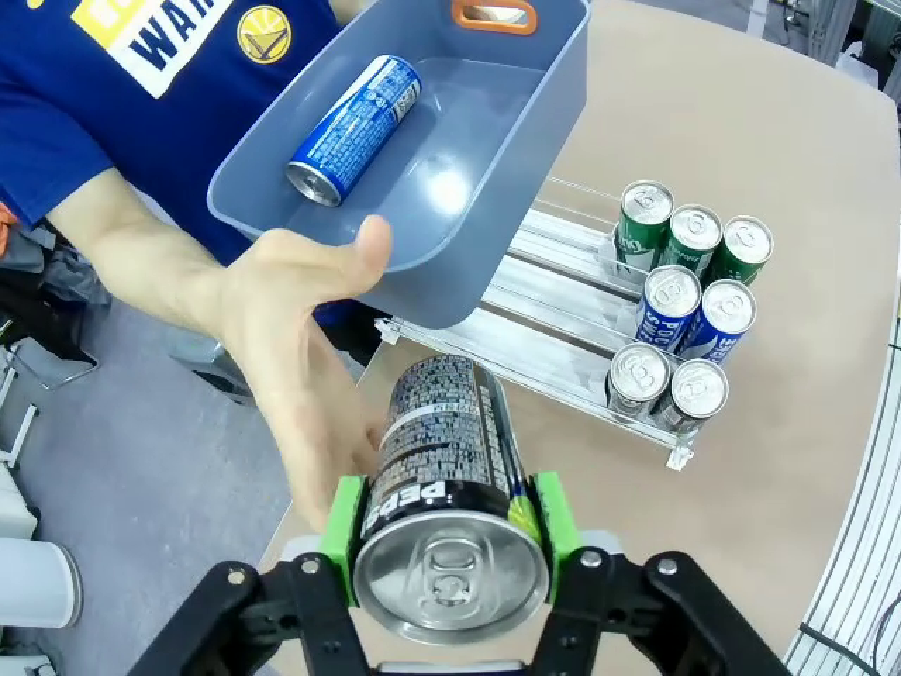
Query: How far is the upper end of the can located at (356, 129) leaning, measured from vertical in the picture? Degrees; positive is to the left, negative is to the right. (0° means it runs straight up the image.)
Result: -37
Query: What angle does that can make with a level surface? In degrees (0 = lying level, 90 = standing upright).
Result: 1°
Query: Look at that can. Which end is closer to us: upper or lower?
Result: Lower
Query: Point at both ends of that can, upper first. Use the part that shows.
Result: (408, 63) and (307, 197)
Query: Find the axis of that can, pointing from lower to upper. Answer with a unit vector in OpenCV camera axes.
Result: x=0.45, y=-0.86, z=0.23
